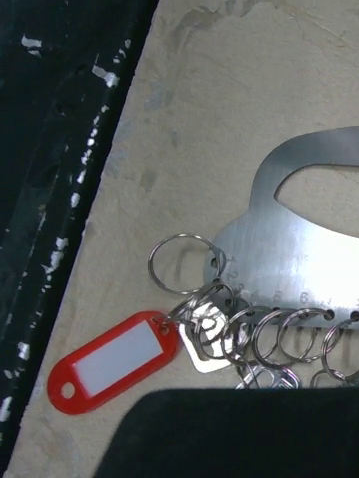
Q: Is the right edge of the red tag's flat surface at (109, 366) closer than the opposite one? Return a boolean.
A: true
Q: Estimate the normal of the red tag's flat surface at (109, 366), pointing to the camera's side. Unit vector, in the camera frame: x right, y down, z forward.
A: x=-0.41, y=-0.17, z=-0.90
